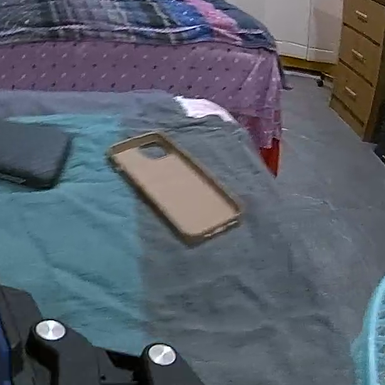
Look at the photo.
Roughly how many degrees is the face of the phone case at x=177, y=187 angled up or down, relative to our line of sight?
Up by 54°
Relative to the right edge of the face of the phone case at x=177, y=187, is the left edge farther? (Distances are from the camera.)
No
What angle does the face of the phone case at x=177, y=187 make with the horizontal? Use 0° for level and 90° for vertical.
3°
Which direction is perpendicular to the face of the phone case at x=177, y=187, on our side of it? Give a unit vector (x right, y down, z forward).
(0.19, -0.79, -0.58)
